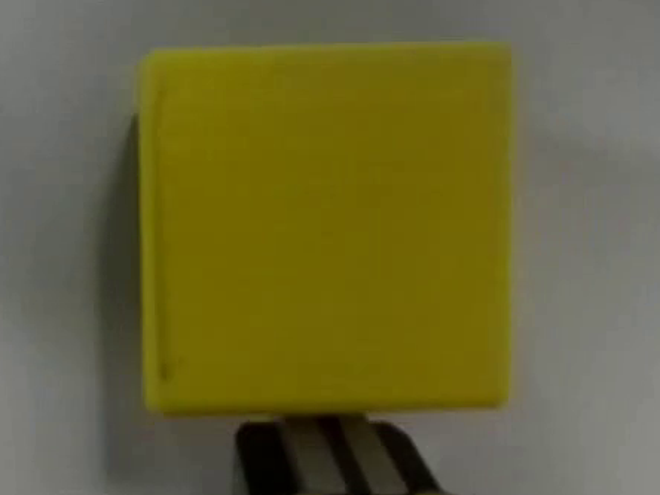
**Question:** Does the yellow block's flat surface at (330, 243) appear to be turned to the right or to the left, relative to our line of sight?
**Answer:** right

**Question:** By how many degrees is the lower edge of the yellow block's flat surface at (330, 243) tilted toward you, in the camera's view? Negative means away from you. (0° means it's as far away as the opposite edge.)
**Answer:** -3

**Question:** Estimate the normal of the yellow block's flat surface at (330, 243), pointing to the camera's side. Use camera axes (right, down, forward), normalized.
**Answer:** [0.19, 0.05, -0.98]

